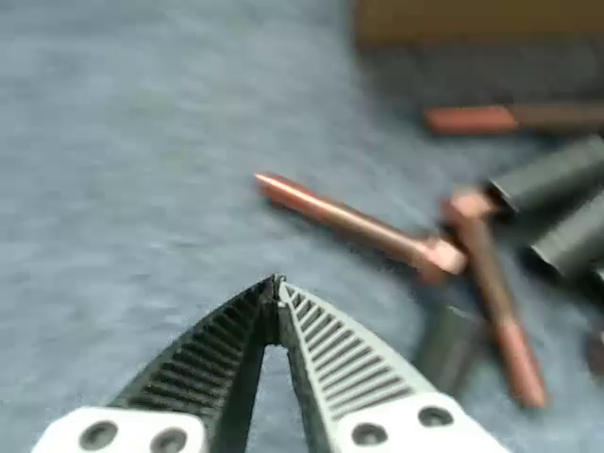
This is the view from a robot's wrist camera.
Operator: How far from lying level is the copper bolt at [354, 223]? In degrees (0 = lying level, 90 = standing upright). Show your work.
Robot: Ends: right [461, 271]; left [254, 178]
Axis, left to right (right, down, forward): [0.88, 0.41, -0.24]
Up: [-0.13, -0.17, -0.98]
Result: 3°
